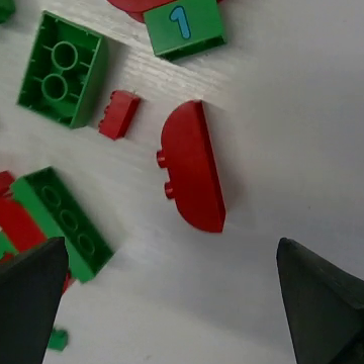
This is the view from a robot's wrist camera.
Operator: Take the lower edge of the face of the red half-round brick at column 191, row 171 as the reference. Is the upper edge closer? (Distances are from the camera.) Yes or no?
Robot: Yes
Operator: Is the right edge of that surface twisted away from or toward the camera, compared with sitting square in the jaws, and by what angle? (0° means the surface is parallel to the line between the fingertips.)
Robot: Toward by 9 degrees
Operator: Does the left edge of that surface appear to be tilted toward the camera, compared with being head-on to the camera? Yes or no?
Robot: No
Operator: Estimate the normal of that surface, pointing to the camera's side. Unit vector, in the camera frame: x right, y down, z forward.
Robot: x=-0.17, y=0.21, z=-0.96
